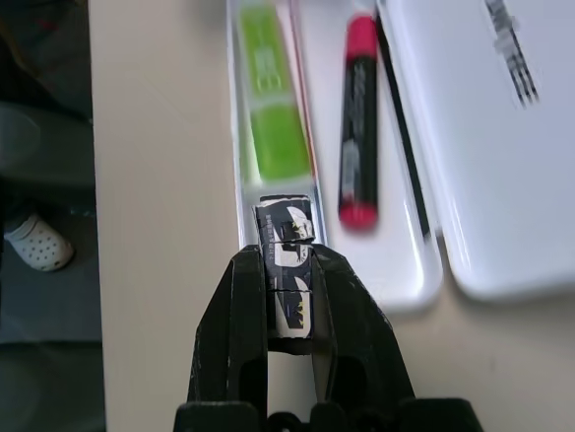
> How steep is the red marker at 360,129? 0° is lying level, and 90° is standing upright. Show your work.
Ends: lower 356,230; upper 364,16
Axis, upper to lower (right, down, forward): (-0.09, 0.93, -0.36)
Up: (0.00, -0.36, -0.93)
Result: 0 degrees
